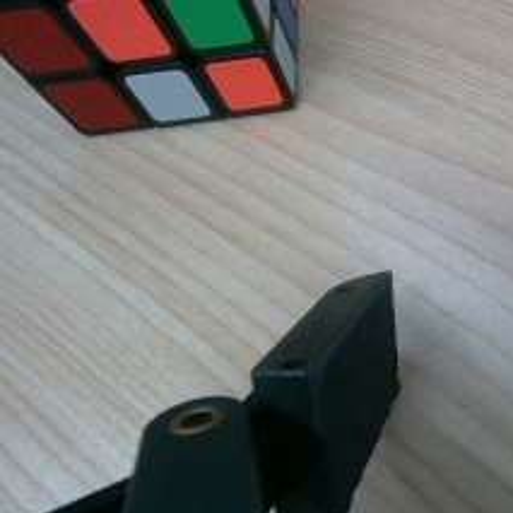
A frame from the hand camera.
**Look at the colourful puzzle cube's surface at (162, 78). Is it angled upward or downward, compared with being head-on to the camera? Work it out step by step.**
Normal (right, down, forward): [-0.06, 0.84, -0.53]
Result: down

